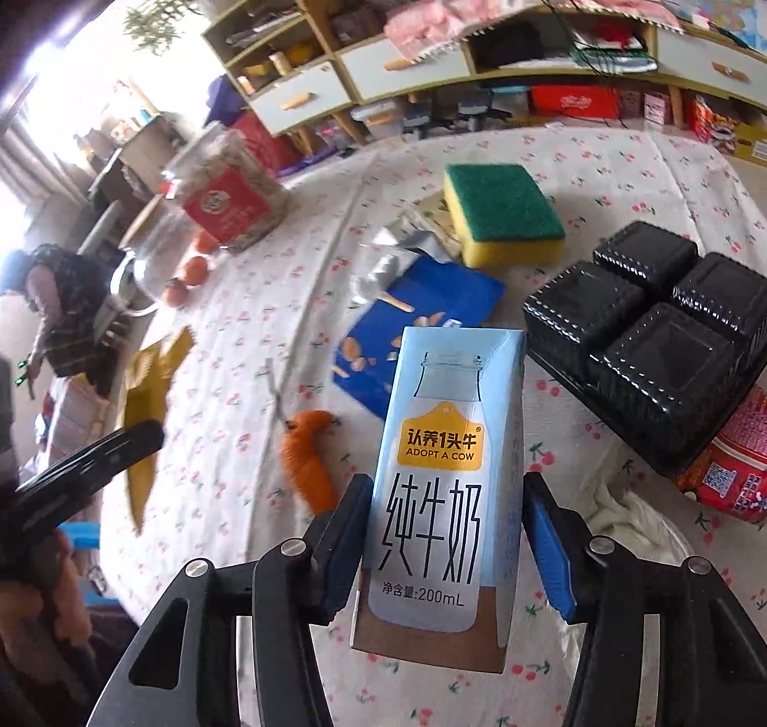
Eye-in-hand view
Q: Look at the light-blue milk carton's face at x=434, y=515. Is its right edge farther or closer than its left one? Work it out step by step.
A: Normal (right, down, forward): x=-0.26, y=-0.51, z=-0.82
Result: closer
